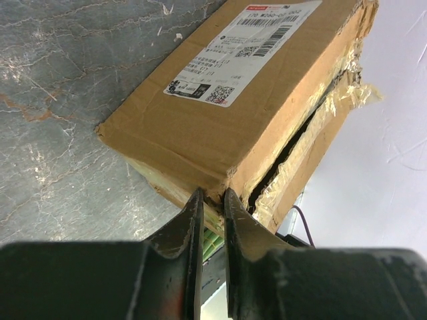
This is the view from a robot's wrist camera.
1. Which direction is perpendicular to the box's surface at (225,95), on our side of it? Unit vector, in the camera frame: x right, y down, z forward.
[-0.34, -0.58, -0.74]
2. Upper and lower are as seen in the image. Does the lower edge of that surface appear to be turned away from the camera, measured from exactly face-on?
No
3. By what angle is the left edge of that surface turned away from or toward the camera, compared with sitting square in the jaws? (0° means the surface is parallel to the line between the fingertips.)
Away by 19 deg
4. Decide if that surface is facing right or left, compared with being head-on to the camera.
Left
